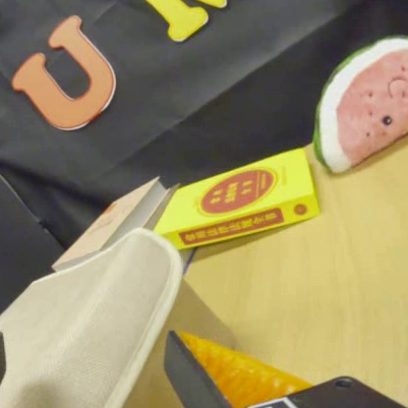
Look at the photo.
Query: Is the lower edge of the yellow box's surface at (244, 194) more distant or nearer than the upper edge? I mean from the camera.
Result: nearer
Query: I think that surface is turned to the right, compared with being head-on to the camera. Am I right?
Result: no
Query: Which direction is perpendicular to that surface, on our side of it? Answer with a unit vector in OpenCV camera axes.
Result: (-0.43, -0.77, -0.46)
